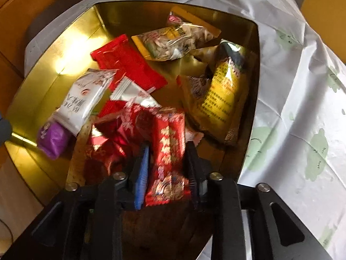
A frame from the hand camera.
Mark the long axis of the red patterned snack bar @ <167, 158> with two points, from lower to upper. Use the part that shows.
<166, 207> and <168, 108>

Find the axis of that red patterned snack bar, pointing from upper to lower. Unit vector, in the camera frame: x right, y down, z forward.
[-0.01, 0.97, -0.26]

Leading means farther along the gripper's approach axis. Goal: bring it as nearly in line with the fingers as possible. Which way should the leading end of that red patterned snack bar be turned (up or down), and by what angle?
turn it down by 51 deg

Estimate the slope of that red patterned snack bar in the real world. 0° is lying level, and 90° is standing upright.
3 deg

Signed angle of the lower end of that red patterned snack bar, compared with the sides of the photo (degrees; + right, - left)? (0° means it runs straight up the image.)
-1

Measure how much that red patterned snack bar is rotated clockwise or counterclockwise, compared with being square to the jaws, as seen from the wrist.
clockwise by 1 deg

